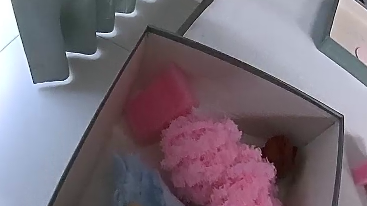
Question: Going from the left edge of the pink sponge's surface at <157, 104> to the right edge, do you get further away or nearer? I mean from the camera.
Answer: Nearer

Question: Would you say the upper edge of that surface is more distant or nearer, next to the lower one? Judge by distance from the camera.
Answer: More distant

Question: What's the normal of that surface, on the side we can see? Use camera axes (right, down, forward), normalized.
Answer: [-0.53, -0.17, -0.83]

